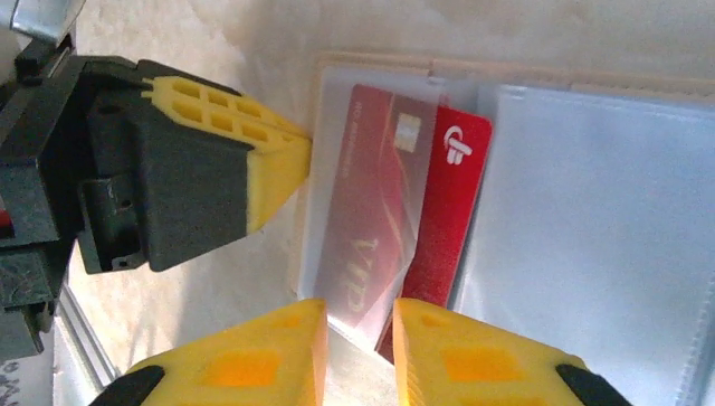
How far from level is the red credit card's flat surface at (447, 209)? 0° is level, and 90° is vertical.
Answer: 1°.
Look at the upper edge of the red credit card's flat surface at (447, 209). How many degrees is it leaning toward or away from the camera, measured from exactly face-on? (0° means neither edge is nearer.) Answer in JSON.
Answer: {"direction": "toward", "degrees": 10}
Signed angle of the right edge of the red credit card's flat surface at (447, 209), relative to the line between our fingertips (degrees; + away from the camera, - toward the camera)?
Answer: -42
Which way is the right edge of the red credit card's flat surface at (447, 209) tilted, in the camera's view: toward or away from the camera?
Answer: Toward.
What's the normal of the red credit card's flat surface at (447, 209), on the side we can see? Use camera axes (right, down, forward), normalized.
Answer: x=-0.67, y=0.14, z=-0.73
